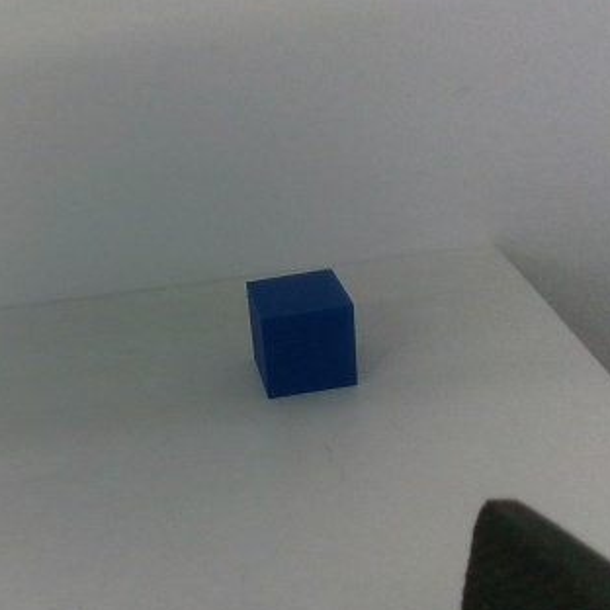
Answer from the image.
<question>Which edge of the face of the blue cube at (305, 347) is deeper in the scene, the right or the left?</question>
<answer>right</answer>
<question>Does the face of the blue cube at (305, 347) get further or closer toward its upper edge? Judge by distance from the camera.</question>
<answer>closer</answer>
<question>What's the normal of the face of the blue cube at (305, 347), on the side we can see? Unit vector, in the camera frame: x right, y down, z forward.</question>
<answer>(0.19, 0.59, -0.79)</answer>
